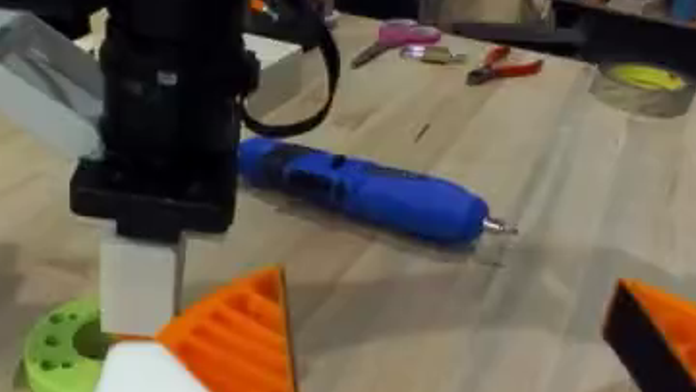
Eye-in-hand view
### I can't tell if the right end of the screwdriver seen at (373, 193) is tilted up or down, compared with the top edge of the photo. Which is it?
Down

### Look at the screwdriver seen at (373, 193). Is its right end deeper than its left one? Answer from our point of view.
No

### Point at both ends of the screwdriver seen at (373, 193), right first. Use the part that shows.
(513, 236) and (238, 152)

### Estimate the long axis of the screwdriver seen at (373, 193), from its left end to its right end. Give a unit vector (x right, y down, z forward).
(0.89, 0.28, -0.35)

